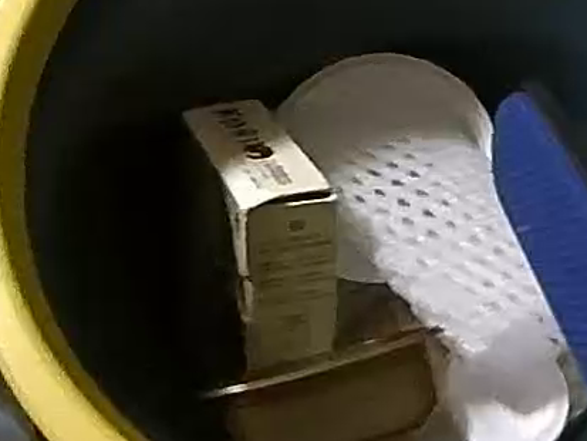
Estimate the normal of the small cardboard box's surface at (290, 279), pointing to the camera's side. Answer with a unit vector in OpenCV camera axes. (0.28, 0.53, -0.80)
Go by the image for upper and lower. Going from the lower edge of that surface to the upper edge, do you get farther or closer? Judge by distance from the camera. closer
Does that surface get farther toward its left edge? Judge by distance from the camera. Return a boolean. false
